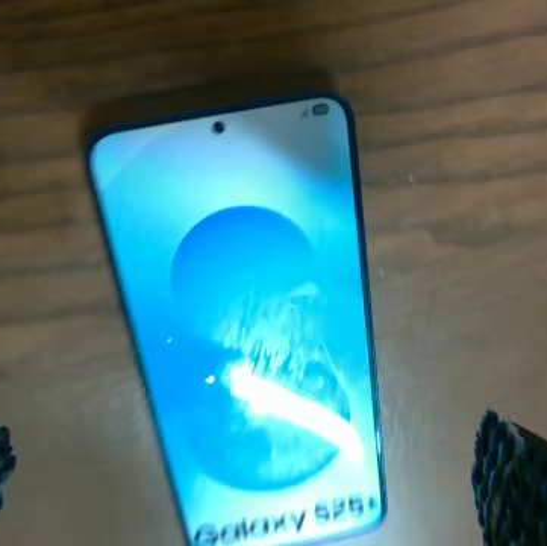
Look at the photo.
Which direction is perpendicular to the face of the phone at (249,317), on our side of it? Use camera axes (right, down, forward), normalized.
x=0.18, y=0.33, z=-0.93

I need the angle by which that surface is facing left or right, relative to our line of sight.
8° right

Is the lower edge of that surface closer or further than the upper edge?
Further

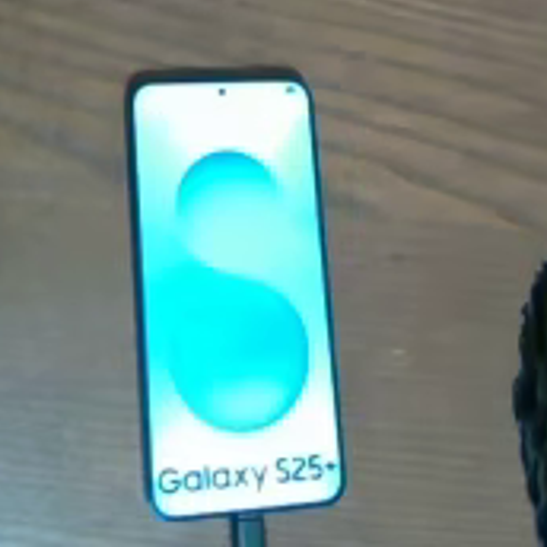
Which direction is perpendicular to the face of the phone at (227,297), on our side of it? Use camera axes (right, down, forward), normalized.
x=0.35, y=0.04, z=-0.94

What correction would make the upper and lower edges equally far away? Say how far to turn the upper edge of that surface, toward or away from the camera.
Turn it 4° away from the camera

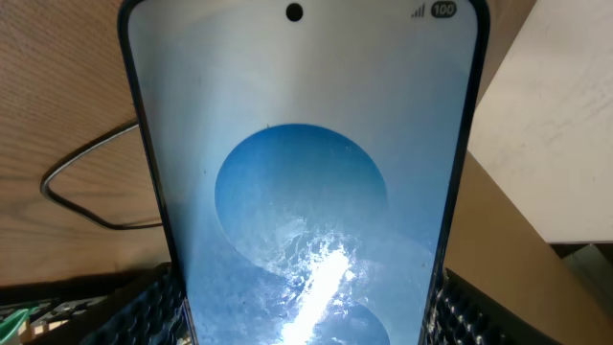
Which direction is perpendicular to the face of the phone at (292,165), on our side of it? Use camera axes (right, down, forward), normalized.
x=-0.04, y=0.37, z=-0.93

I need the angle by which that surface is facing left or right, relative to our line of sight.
5° left

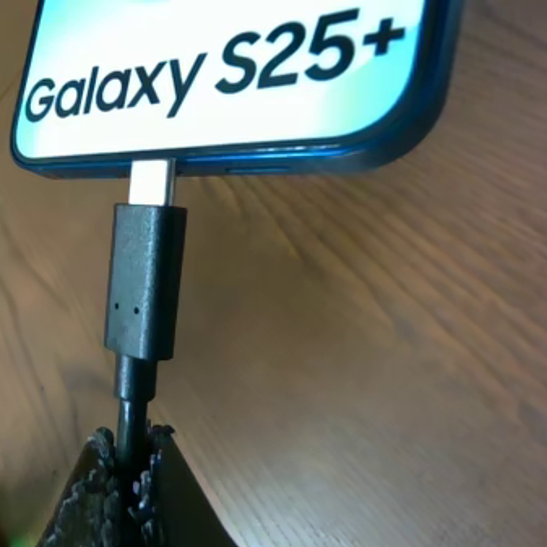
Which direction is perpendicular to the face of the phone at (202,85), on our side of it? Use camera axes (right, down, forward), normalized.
x=-0.30, y=-0.18, z=-0.94

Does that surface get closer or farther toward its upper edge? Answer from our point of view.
Farther

